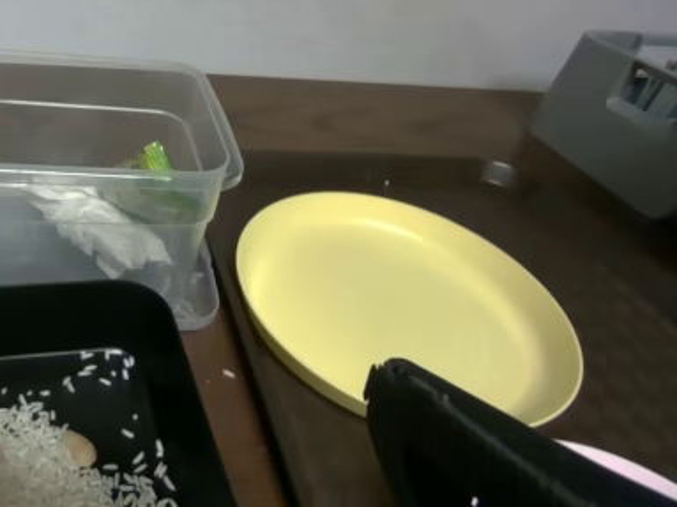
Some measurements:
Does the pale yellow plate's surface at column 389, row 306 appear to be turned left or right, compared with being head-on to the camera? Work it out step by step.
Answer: Normal (right, down, forward): [0.31, -0.74, -0.59]
Result: Right
